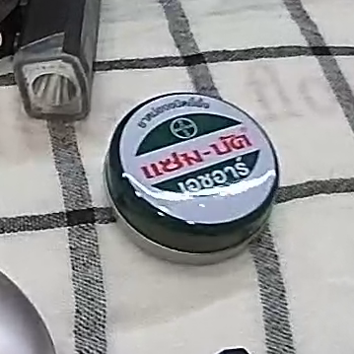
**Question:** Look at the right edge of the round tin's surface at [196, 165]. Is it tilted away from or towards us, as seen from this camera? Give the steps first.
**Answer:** Normal (right, down, forward): [0.16, -0.57, -0.81]
Result: Away.

